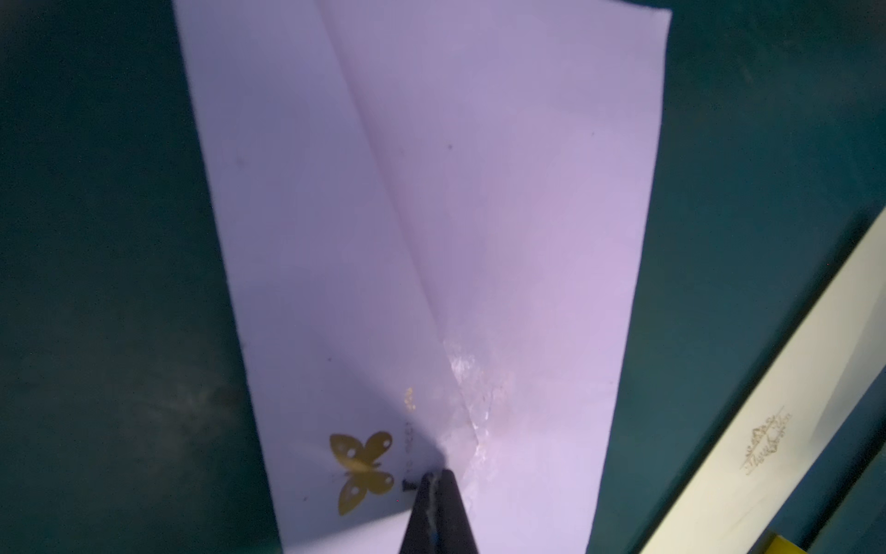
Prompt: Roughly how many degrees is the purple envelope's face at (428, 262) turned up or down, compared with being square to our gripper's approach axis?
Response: 11° up

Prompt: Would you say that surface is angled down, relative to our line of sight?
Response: yep

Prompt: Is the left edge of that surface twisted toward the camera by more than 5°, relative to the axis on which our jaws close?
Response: yep

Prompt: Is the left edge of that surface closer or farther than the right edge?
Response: closer

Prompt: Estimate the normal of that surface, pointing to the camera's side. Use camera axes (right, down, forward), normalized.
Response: (0.34, 0.20, -0.92)

